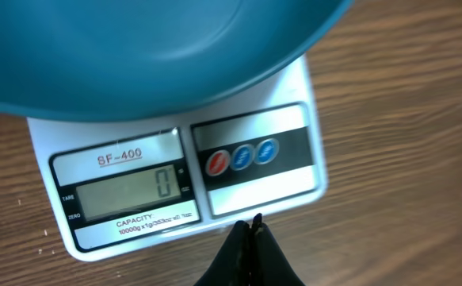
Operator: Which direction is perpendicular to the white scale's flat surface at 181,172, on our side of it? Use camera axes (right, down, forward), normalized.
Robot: x=0.08, y=0.08, z=-0.99
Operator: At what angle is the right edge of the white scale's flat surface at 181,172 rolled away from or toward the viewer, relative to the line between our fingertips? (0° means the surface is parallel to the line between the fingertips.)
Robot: 10° away from the viewer
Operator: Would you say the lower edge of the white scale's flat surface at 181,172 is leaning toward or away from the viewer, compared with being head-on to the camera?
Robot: away from the viewer
